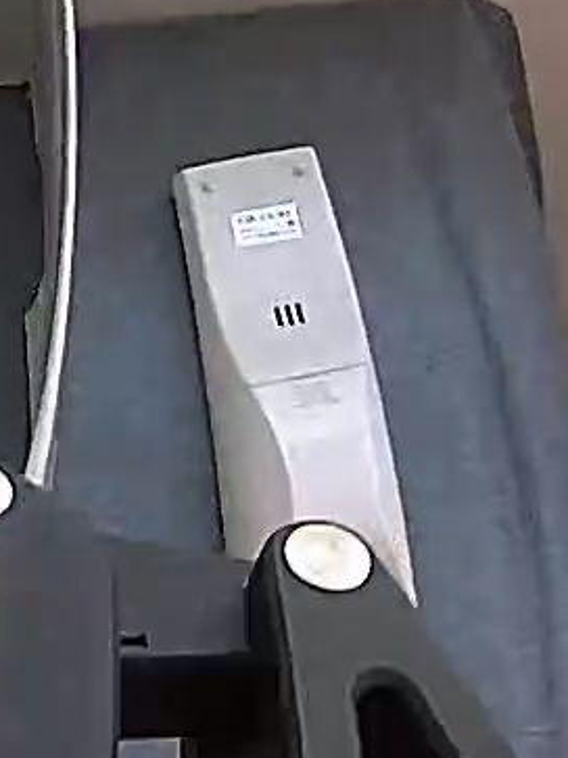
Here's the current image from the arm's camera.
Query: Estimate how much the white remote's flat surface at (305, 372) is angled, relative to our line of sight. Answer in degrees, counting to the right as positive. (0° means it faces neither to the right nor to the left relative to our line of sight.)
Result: 9
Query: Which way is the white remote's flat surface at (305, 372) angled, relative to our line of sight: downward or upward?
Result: up
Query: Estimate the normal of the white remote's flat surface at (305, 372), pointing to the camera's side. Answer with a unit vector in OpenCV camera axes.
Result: x=0.12, y=-0.60, z=-0.79
